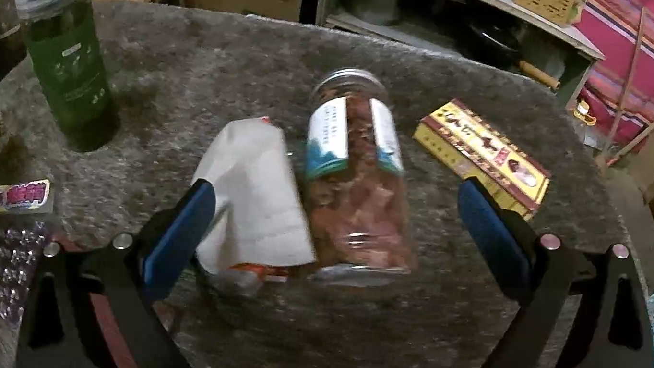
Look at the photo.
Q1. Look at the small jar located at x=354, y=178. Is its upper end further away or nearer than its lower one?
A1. further away

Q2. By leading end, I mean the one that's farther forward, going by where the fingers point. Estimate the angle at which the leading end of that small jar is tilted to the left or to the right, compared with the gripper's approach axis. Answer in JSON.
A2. {"direction": "left", "degrees": 2}

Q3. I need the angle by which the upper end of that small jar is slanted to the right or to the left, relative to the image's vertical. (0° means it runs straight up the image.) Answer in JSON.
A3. {"direction": "left", "degrees": 5}

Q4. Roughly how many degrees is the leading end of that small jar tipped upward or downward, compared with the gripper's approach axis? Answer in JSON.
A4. {"direction": "up", "degrees": 27}

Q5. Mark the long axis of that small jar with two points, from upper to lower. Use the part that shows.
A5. x=344, y=69 and x=362, y=286

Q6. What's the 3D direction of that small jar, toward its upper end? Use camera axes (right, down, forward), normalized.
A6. [-0.01, -0.86, 0.51]

